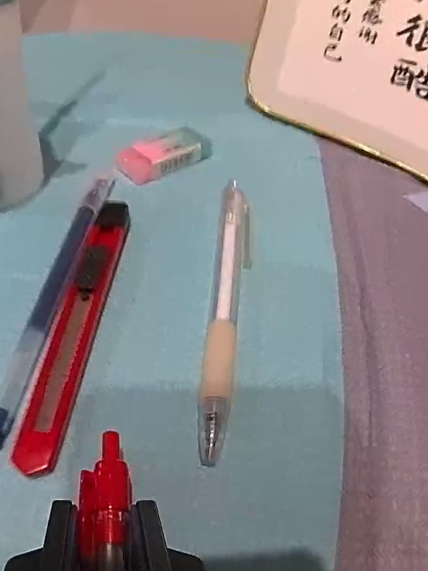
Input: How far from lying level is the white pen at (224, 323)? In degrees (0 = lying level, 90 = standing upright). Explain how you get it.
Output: Ends: upper (238, 181); lower (202, 465)
Axis, lower to upper (right, down, forward): [0.11, -0.72, 0.69]
Up: [0.13, -0.68, -0.72]
Result: 0 degrees
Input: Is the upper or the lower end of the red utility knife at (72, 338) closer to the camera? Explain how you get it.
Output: Ends: lower (30, 476); upper (117, 201)
Axis, upper to lower (right, down, forward): [-0.10, 0.74, -0.66]
Result: Lower
